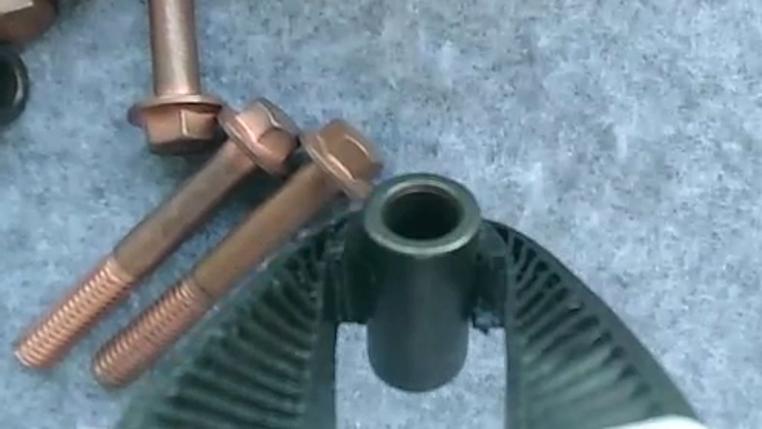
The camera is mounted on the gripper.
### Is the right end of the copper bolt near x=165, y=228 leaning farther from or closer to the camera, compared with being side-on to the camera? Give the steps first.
Ends: right x=284, y=114; left x=24, y=364
Axis, left to right (right, down, forward): (0.71, -0.67, -0.21)
Result: closer

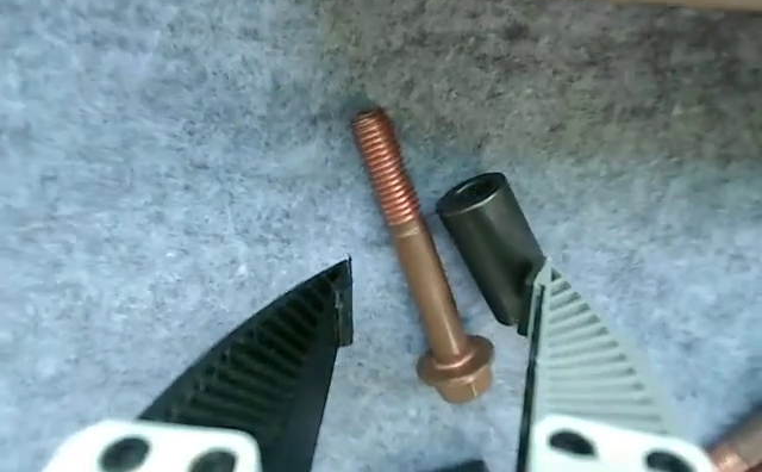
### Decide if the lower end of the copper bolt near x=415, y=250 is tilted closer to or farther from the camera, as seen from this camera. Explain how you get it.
Ends: lower x=470, y=400; upper x=365, y=111
Axis, upper to lower (right, down, forward): (0.33, 0.89, 0.31)
Result: farther

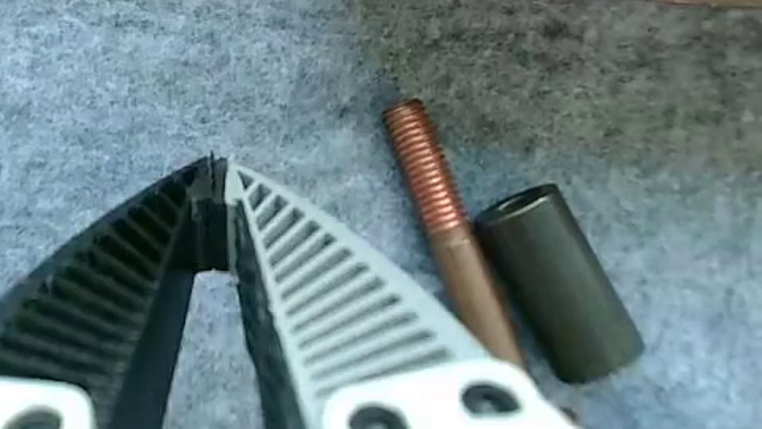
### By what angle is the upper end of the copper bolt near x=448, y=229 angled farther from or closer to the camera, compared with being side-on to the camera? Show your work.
Ends: upper x=399, y=102; lower x=503, y=372
Axis, lower to upper (right, down, forward): (-0.33, -0.94, -0.03)
Result: closer by 5°

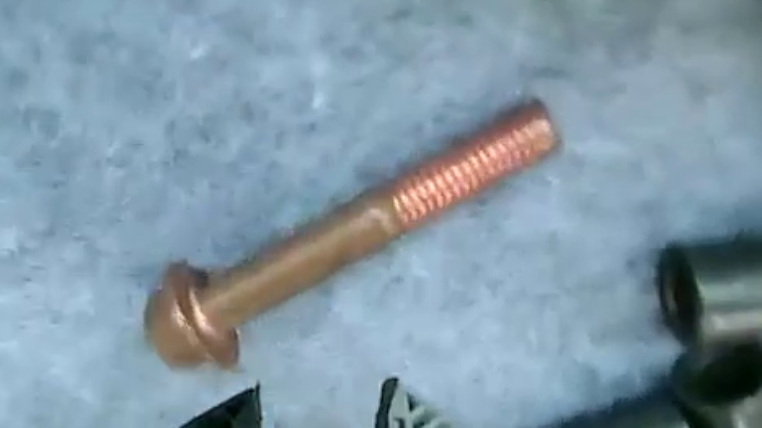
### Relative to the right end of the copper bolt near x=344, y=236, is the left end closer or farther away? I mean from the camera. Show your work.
Ends: left x=150, y=346; right x=551, y=118
Axis, right to left (right, down, forward): (-0.86, 0.49, 0.14)
Result: farther away

